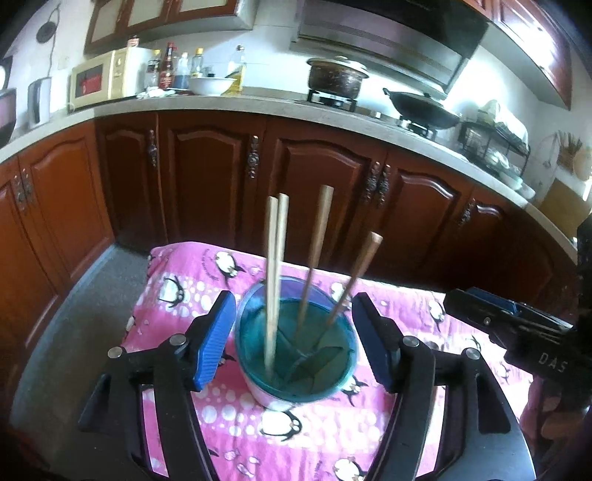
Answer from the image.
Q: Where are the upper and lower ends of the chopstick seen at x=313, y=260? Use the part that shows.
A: x=328, y=185 and x=296, y=333
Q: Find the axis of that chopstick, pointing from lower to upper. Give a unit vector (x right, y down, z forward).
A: x=0.18, y=-0.96, z=-0.23
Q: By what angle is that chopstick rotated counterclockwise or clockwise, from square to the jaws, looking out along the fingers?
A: 10 degrees CW
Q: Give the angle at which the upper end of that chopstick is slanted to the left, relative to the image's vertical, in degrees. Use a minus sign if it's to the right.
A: -12
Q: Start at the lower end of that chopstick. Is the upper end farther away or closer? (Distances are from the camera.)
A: closer
